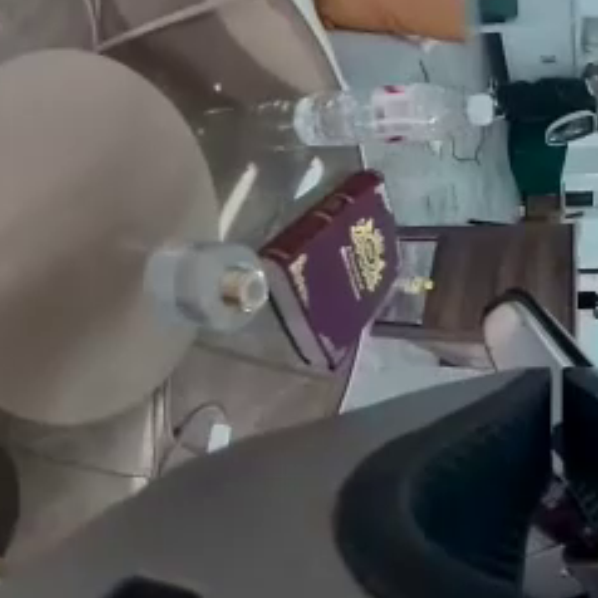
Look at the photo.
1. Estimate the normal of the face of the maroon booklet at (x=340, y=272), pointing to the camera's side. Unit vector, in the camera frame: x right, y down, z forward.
x=0.74, y=0.08, z=-0.66
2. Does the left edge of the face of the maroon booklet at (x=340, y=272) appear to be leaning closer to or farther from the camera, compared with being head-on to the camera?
closer
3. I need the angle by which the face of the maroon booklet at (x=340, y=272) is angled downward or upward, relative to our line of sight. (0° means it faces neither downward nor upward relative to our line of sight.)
4 degrees down
